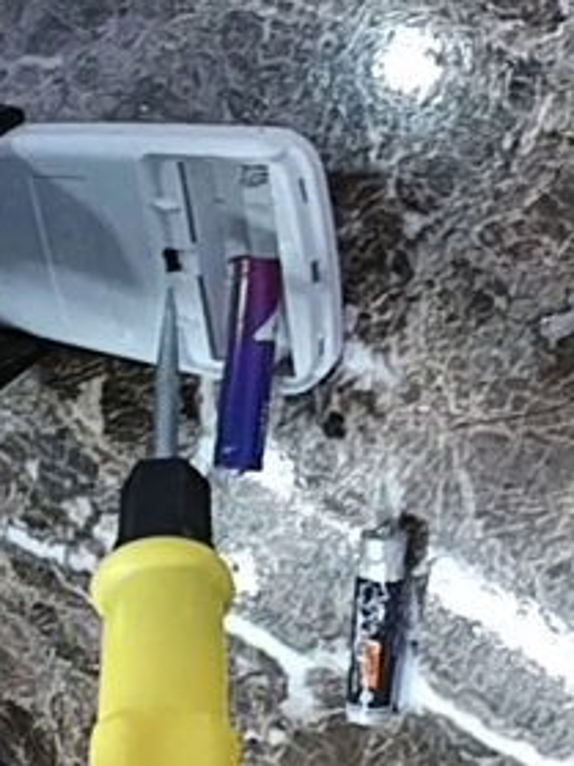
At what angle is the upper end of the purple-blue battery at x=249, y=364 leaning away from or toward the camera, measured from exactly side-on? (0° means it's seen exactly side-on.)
Away from the camera by 2 deg.

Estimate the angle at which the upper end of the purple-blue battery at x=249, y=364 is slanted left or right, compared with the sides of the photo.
Right by 7 deg.

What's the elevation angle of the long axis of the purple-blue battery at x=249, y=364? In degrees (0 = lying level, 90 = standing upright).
8 deg.

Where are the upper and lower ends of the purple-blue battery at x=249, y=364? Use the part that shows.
x=262, y=257 and x=234, y=471

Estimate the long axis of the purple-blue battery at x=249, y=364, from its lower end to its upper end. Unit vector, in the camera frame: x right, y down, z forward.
(0.13, -0.99, 0.02)

